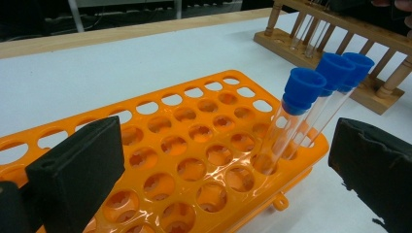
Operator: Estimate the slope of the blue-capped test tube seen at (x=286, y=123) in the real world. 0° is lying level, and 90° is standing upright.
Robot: 87 deg.
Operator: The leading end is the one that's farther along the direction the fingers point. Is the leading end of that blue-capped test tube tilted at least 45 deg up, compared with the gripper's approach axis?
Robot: No.
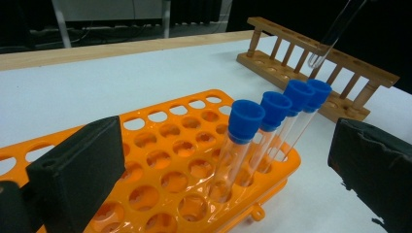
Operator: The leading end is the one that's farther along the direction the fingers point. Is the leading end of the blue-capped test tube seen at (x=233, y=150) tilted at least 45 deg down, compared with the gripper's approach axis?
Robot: Yes.
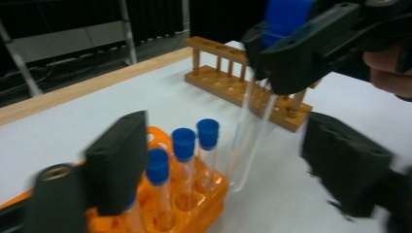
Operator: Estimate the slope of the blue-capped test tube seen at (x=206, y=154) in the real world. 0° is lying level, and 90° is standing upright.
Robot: 88 deg.
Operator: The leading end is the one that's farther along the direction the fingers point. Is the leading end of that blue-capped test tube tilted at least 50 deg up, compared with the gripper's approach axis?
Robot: No.
